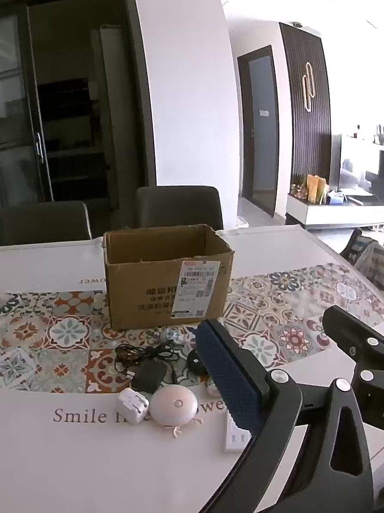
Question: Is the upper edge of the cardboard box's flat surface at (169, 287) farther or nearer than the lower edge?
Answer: nearer

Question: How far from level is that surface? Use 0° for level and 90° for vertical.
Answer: 88 degrees

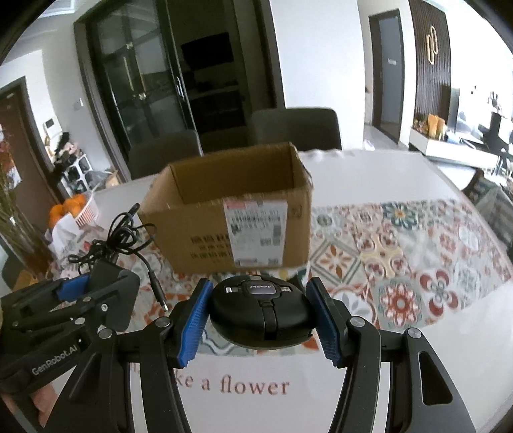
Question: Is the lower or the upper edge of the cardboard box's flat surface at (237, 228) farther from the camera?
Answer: the lower edge

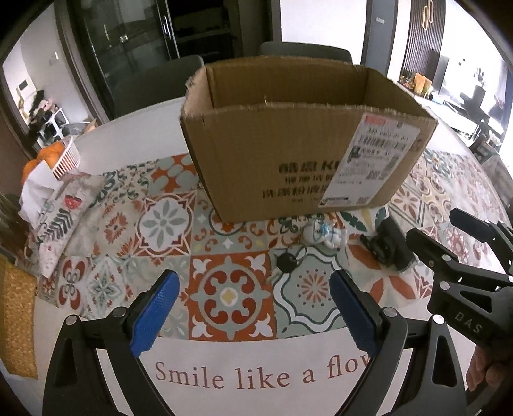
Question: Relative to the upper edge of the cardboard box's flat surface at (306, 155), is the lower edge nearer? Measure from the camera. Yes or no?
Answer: no

